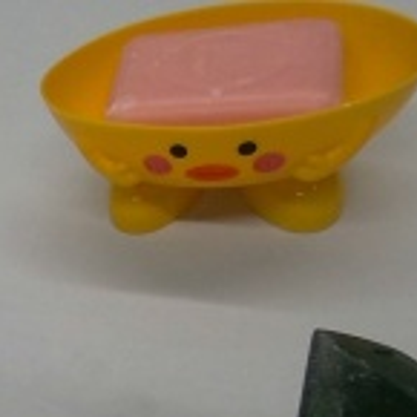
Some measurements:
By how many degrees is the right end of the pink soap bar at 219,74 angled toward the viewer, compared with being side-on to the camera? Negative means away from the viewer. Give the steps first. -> Ends: right 343,68; left 106,80
Axis, left to right (right, down, forward): x=0.99, y=0.05, z=-0.10
Result: 6
